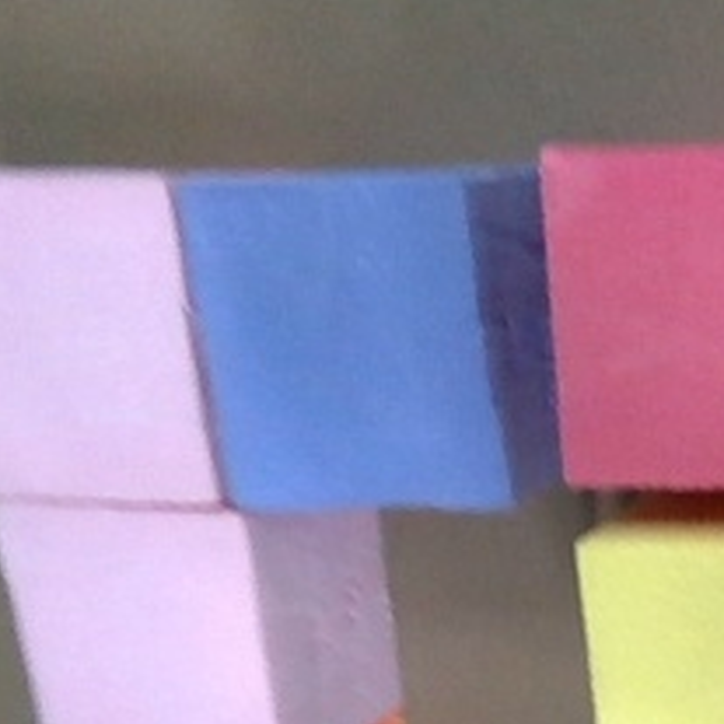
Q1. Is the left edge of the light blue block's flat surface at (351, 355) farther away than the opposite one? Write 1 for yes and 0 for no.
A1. 1

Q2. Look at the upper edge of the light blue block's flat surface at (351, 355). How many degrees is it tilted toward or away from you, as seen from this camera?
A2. toward by 9°

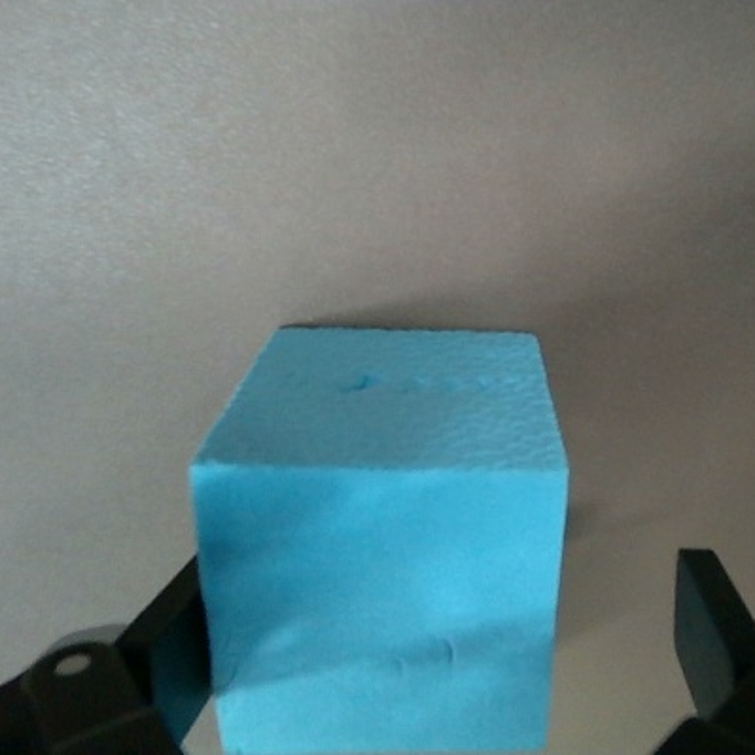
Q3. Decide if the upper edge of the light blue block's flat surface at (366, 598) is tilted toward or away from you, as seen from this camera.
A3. toward

